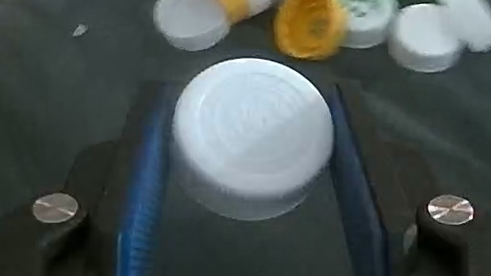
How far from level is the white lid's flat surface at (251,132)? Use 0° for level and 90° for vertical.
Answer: 3°
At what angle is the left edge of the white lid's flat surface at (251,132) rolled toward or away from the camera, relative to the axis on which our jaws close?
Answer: away by 4°
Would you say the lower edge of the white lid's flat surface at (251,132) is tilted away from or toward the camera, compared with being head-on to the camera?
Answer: toward
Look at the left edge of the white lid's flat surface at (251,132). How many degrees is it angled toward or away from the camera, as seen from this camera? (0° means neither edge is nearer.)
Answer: away by 3°
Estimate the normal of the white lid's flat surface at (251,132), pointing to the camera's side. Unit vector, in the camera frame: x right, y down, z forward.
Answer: [-0.05, -0.41, -0.91]
